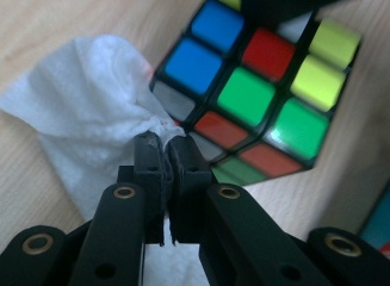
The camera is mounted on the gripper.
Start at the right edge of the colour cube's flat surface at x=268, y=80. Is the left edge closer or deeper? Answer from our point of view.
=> closer
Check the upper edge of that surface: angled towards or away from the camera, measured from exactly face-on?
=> away from the camera
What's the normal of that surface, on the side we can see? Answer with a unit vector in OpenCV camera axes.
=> x=0.29, y=-0.22, z=-0.93
